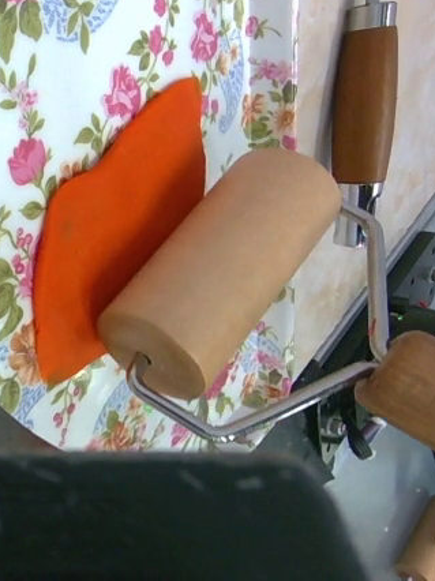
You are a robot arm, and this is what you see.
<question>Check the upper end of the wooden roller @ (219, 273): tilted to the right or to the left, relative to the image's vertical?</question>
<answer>Right.</answer>
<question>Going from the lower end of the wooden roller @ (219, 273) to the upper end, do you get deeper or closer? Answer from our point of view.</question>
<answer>Deeper.</answer>
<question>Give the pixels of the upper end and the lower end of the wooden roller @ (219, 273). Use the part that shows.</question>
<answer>(310, 158) and (136, 376)</answer>
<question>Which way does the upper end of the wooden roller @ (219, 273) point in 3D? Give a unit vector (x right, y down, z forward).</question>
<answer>x=0.52, y=-0.72, z=0.45</answer>
